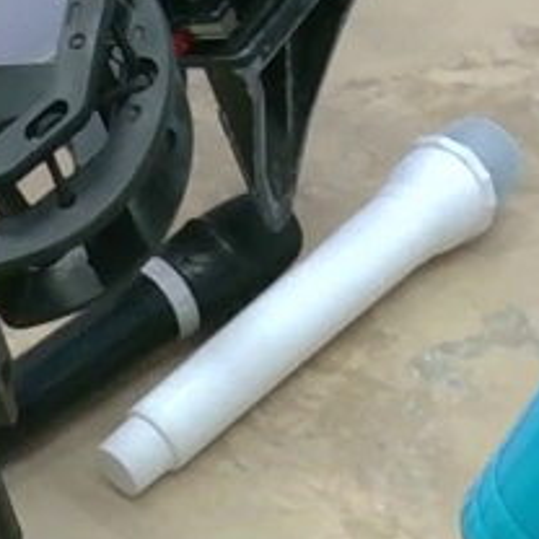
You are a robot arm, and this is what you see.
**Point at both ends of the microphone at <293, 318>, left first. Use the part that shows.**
<106, 477> and <508, 135>

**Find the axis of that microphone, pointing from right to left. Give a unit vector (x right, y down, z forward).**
[-0.65, 0.52, -0.55]

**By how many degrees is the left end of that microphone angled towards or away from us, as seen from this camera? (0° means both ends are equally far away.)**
34° towards

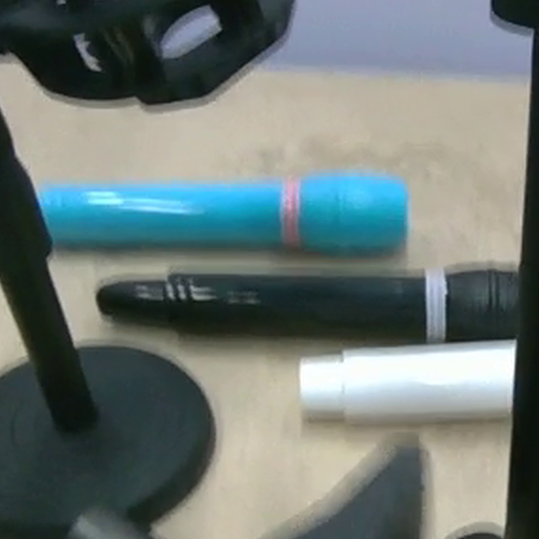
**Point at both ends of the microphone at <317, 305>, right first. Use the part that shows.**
<517, 307> and <96, 303>

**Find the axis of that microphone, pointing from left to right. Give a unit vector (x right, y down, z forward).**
[0.97, 0.00, -0.26]

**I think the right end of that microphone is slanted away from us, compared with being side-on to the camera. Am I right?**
nope

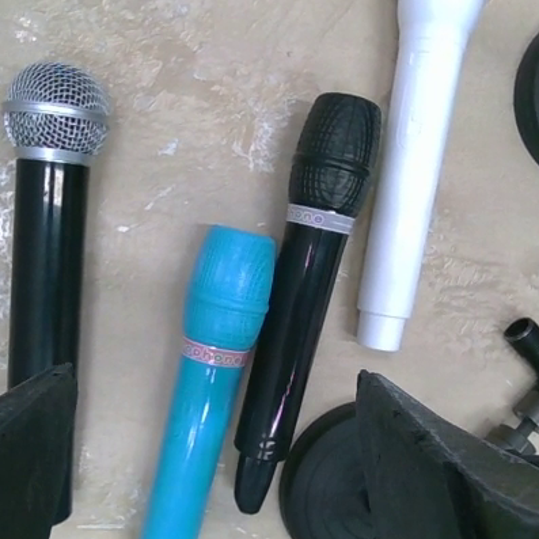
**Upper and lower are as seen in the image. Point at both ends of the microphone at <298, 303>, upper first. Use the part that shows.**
<350, 95> and <244, 512>

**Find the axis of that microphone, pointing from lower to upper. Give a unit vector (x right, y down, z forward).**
[0.24, -0.97, -0.08]

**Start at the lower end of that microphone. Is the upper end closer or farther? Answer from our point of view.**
closer

